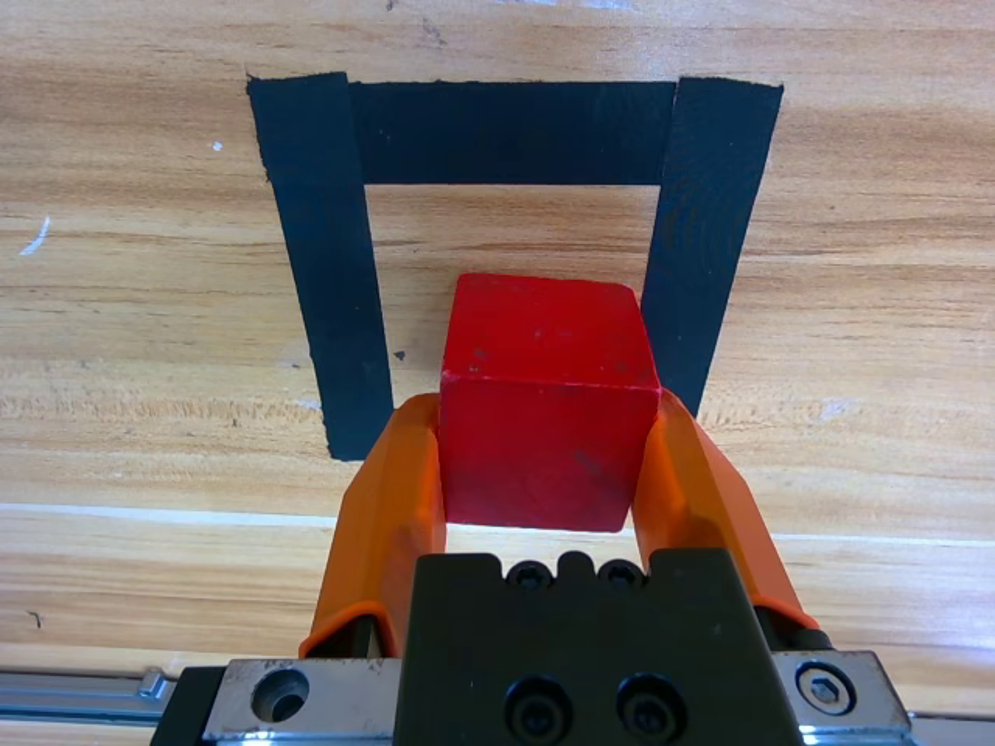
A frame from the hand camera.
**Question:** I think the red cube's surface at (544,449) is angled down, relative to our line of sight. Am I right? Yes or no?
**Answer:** Yes.

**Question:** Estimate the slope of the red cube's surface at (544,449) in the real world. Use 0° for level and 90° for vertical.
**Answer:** 2°.

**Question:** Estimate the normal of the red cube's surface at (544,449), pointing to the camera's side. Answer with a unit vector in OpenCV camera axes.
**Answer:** (-0.01, 0.59, -0.81)

